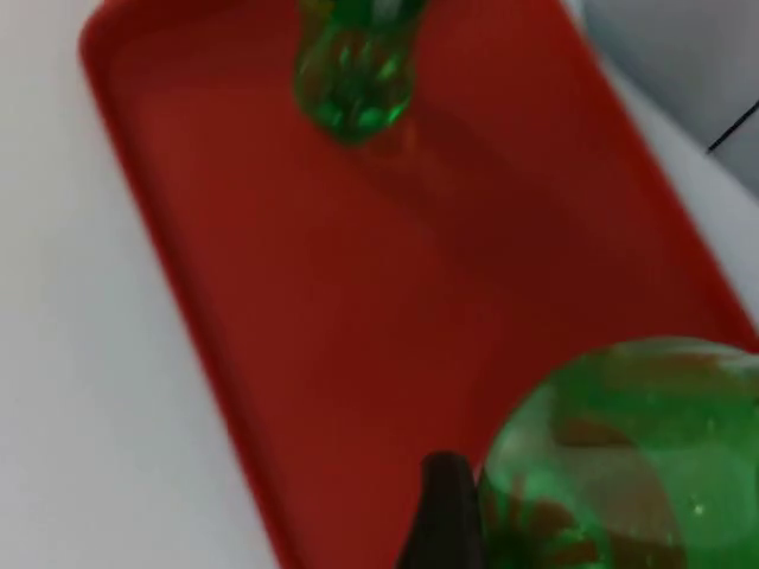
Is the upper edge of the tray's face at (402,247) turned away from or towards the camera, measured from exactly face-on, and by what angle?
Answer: Away by 21 deg.
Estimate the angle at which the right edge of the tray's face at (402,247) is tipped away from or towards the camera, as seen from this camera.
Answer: Away by 7 deg.
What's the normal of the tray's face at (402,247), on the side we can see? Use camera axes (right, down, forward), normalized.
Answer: (0.08, -0.30, -0.95)
